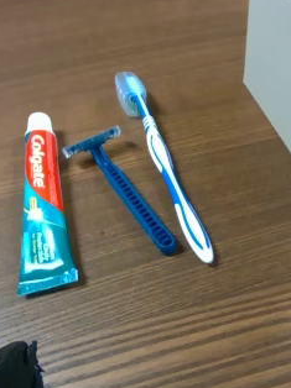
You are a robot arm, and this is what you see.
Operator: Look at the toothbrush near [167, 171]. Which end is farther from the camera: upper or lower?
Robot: Upper
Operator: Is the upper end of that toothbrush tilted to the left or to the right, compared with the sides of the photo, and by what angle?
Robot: Left by 25 degrees
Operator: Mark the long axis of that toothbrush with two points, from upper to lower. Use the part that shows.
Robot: [122, 71] and [210, 264]
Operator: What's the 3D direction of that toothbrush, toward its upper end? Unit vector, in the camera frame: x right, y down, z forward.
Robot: x=-0.29, y=-0.74, z=0.61
